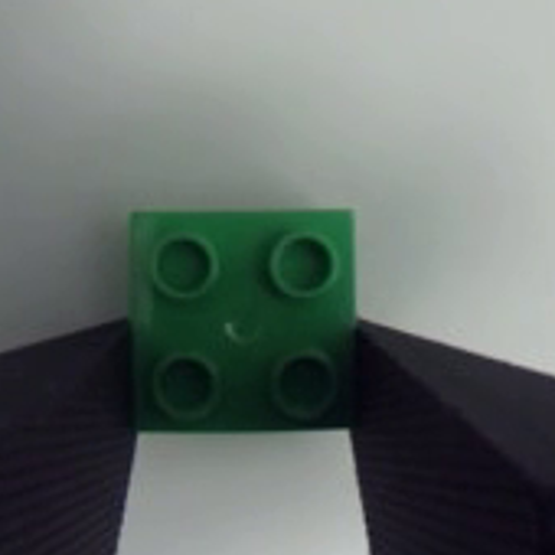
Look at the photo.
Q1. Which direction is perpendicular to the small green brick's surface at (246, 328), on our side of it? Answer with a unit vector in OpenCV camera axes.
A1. [0.06, 0.08, -1.00]

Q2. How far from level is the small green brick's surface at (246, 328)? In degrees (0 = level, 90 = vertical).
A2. 7 degrees.

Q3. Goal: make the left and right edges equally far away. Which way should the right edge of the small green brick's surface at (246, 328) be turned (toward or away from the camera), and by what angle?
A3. Turn it toward the camera by 1 degree.

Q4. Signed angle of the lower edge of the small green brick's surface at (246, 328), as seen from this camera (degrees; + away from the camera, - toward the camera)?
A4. 8

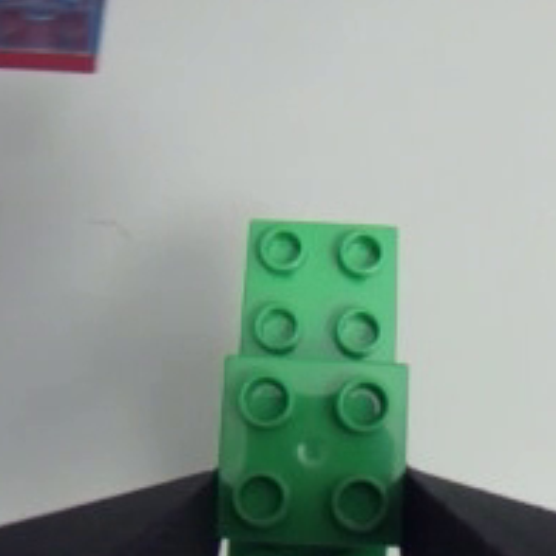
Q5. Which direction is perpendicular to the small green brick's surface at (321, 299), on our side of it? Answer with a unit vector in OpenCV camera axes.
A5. [-0.06, -0.33, -0.94]

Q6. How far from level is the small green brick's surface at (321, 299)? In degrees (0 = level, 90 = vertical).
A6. 7 degrees.

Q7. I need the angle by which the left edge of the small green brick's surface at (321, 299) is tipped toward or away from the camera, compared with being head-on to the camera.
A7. 0 degrees.

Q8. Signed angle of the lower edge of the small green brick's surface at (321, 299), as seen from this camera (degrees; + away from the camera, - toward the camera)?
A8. -18

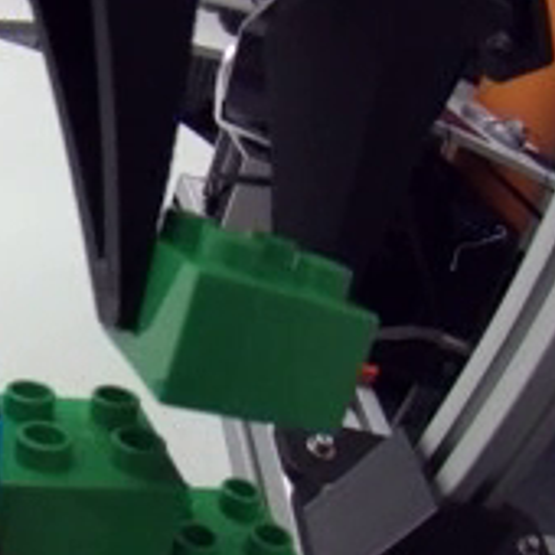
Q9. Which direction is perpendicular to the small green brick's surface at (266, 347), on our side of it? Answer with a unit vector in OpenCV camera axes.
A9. [0.46, 0.20, -0.87]

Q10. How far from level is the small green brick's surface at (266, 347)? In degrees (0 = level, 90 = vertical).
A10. 69 degrees.

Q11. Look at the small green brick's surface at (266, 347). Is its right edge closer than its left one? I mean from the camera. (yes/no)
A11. No.

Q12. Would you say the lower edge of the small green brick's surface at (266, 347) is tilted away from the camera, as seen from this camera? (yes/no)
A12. Yes.

